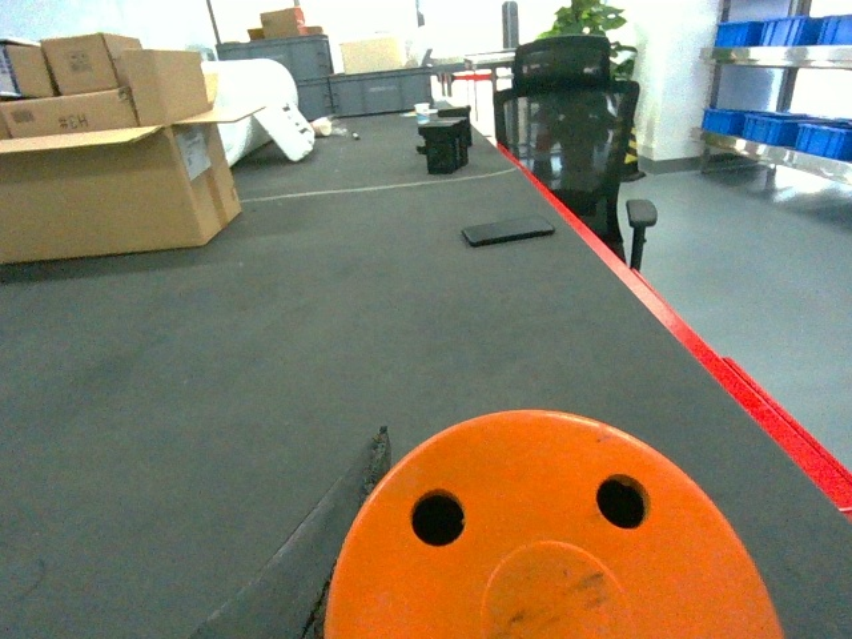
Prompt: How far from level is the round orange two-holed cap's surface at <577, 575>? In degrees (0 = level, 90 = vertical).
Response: 31 deg

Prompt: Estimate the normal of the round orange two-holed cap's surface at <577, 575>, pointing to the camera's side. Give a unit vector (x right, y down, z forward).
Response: [-0.11, -0.51, -0.85]

